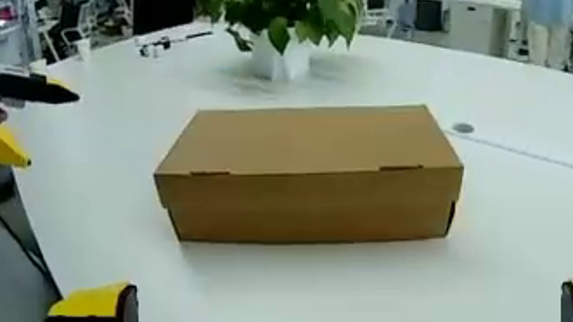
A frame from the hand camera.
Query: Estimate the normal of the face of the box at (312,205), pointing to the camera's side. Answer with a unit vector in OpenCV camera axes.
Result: x=-0.10, y=0.55, z=-0.83
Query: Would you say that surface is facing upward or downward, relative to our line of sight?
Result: Down
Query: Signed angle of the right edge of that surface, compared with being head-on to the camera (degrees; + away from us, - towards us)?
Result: -2
